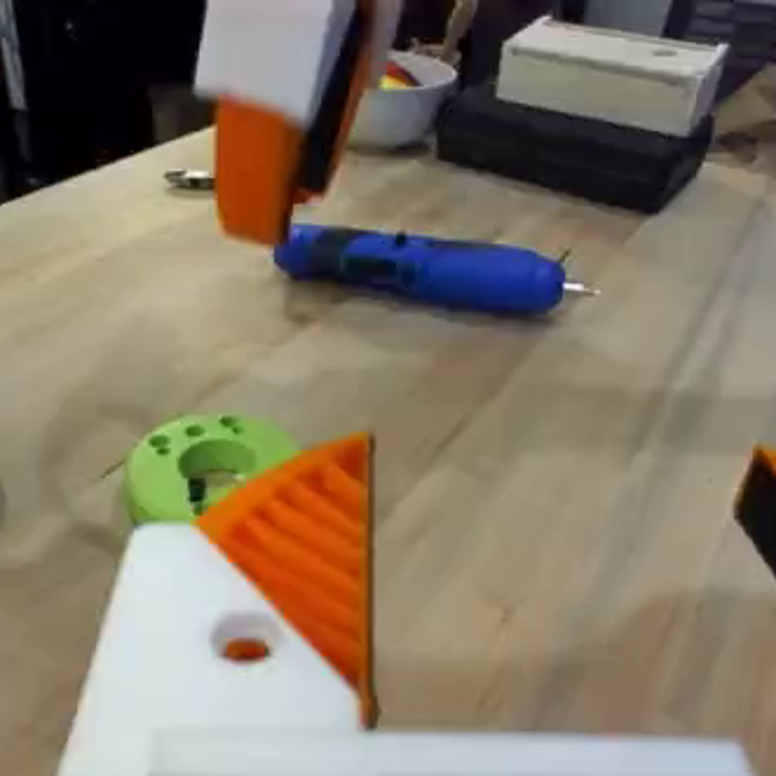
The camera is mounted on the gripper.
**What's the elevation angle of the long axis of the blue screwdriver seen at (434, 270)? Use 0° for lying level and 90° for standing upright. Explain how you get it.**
Ends: right (595, 296); left (276, 245)
Axis, left to right (right, down, forward): (0.97, 0.18, -0.18)
Up: (0.08, -0.83, -0.54)
Result: 1 deg

